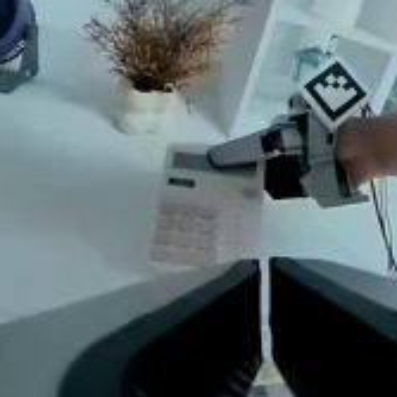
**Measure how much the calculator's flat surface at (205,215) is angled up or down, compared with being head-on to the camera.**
up by 20 degrees

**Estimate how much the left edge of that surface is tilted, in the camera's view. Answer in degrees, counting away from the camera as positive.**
-2

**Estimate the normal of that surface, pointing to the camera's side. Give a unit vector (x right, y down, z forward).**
x=0.01, y=-0.39, z=-0.92

